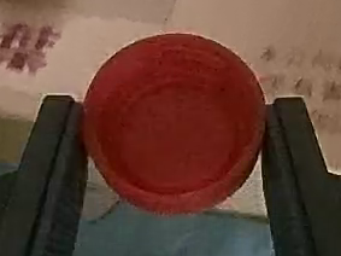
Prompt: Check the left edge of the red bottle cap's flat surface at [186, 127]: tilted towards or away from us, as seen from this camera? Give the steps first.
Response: Normal (right, down, forward): [-0.20, -0.23, -0.95]
Result: Away.

